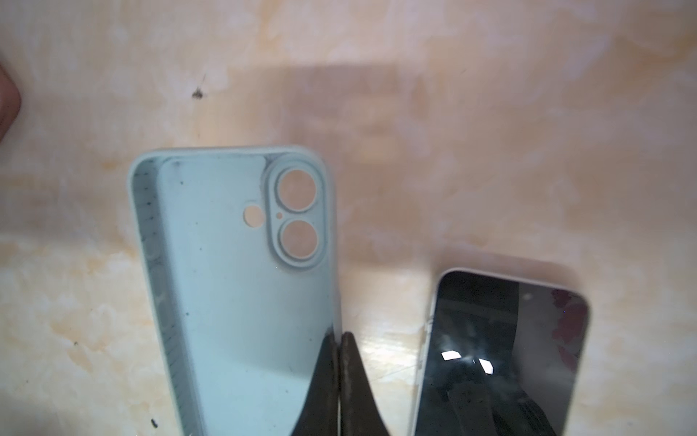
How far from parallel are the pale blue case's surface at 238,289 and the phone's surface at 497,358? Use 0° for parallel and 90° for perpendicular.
9 deg

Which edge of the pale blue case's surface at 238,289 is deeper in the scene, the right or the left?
left

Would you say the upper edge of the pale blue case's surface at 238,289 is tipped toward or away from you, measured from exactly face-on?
toward

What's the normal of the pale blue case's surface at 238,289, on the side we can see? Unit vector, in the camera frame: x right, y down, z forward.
(-0.07, 0.22, -0.97)

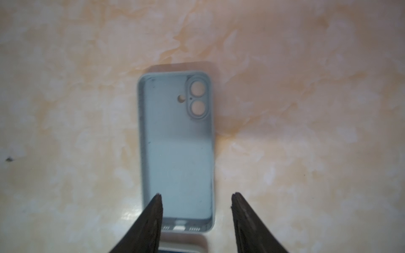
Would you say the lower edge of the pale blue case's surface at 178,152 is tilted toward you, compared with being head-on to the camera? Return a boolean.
false

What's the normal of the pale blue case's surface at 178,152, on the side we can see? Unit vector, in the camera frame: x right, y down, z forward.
(-0.04, 0.10, -0.99)

